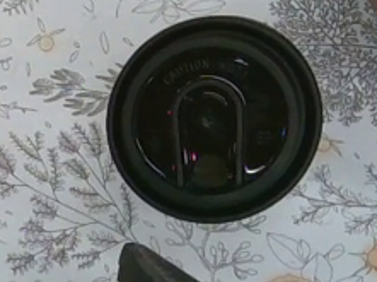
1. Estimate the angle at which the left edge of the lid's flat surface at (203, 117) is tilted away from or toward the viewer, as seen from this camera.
3 degrees away.
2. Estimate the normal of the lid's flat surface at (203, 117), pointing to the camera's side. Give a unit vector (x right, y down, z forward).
(-0.07, 0.02, -1.00)
